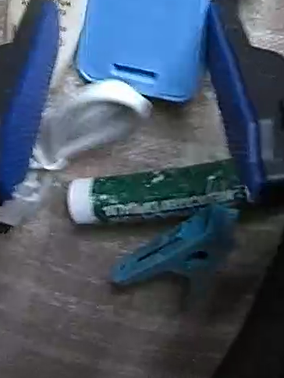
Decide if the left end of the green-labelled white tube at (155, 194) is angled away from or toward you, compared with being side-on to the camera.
away
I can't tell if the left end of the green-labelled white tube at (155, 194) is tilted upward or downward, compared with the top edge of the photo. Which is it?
down
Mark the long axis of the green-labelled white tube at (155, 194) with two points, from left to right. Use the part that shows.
(68, 208) and (242, 174)
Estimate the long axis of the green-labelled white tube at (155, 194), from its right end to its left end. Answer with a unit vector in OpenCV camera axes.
(-0.96, 0.19, 0.21)
